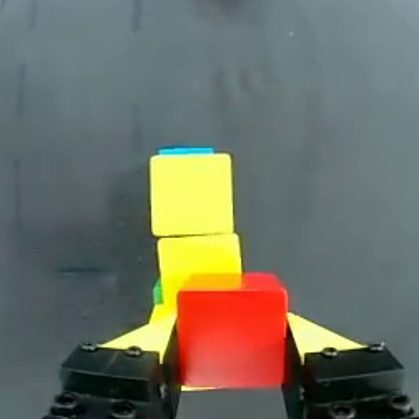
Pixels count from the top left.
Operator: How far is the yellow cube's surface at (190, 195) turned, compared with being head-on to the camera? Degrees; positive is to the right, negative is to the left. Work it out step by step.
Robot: Normal (right, down, forward): [0.06, -0.07, -1.00]
Result: 0
